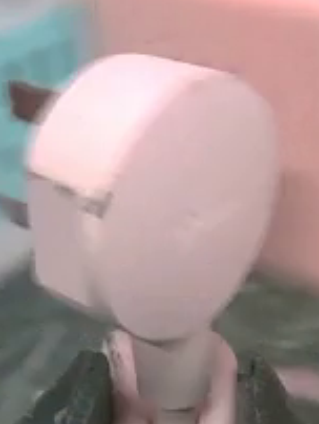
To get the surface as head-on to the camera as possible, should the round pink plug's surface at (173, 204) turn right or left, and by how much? turn it left by 42°
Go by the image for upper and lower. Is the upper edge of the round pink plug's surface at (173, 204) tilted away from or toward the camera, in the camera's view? toward
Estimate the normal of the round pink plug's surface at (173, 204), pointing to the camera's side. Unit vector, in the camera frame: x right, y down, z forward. [0.64, 0.22, -0.73]
